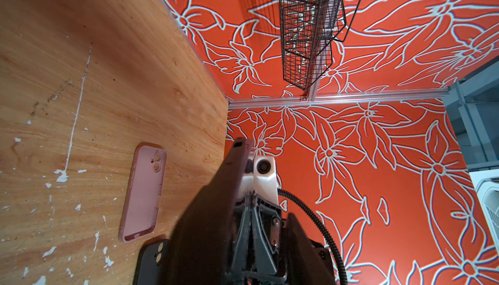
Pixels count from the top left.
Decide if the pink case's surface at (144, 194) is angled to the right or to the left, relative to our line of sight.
Right.

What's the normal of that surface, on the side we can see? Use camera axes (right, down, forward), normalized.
(0.97, -0.01, -0.23)

